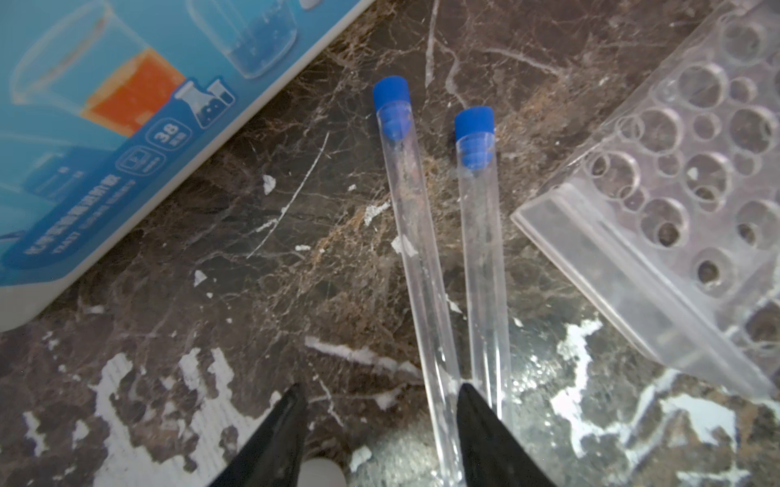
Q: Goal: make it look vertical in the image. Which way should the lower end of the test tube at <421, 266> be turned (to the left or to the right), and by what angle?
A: Turn it left by 10 degrees.
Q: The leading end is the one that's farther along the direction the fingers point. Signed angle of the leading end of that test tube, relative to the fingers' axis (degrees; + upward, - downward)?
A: 61
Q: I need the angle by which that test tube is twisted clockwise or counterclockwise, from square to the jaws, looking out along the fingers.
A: CCW by 11 degrees.
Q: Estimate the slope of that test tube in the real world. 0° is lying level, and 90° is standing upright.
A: 3 degrees.
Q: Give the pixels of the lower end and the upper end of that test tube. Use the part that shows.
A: <458, 486> and <389, 77>
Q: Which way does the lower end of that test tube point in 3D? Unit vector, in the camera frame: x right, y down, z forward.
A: (0.18, 0.98, -0.03)
